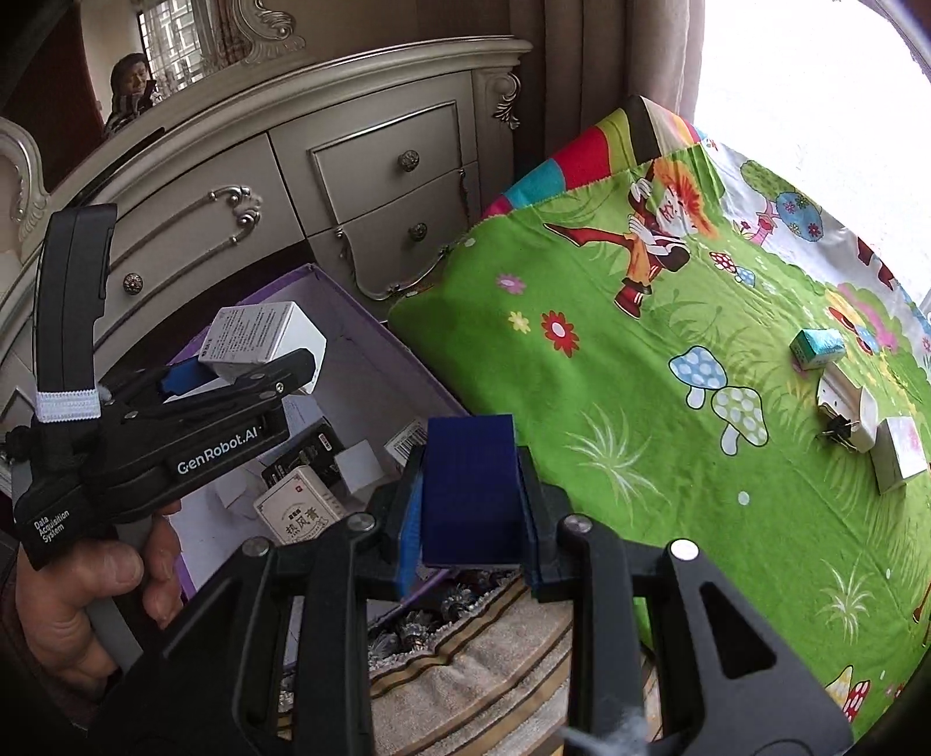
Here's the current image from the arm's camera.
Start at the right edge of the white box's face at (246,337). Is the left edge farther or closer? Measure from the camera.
farther
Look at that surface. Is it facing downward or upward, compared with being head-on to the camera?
up
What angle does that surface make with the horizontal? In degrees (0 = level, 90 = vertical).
10 degrees
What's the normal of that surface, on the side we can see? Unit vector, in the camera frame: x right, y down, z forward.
(-0.16, -0.43, -0.89)
